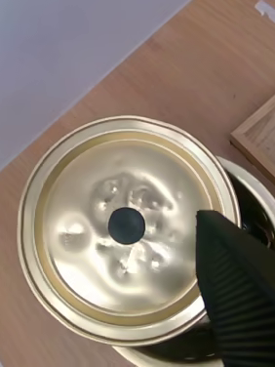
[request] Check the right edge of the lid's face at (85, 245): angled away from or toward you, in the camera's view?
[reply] Toward
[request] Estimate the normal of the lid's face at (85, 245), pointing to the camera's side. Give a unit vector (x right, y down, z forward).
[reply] [-0.08, -0.08, -0.99]
